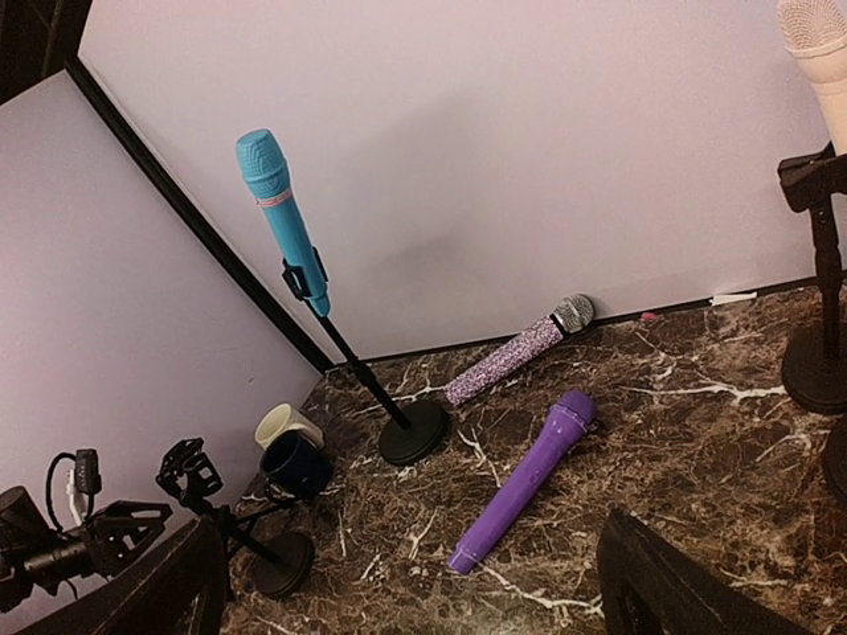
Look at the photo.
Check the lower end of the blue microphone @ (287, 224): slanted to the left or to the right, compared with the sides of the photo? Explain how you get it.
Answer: Ends: lower (324, 316); upper (251, 132)
Result: right
